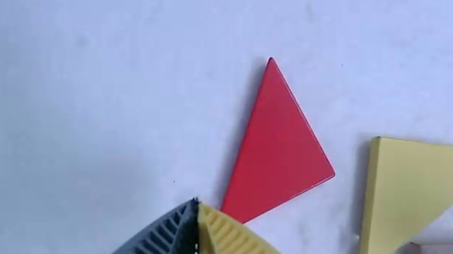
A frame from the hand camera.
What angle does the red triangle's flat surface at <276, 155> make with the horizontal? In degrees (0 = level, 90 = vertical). 1°
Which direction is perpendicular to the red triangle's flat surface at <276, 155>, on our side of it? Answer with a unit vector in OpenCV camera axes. x=0.04, y=-0.14, z=-0.99
